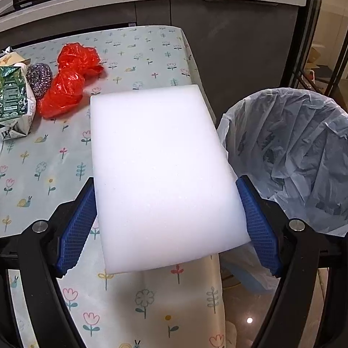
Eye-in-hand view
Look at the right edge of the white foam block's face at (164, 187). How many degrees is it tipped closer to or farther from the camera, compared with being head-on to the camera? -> 4 deg farther
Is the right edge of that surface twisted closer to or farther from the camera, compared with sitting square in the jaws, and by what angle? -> 5 deg farther
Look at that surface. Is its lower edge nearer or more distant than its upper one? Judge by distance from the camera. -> nearer
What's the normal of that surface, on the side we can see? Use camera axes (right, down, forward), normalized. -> [0.10, -0.37, -0.92]
